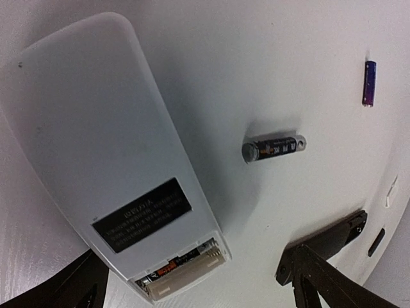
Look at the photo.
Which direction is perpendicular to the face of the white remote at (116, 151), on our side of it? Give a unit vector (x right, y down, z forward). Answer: x=0.45, y=0.26, z=-0.85
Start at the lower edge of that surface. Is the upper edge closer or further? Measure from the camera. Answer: Closer.
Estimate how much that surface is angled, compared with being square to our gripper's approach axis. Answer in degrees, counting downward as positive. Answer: -9
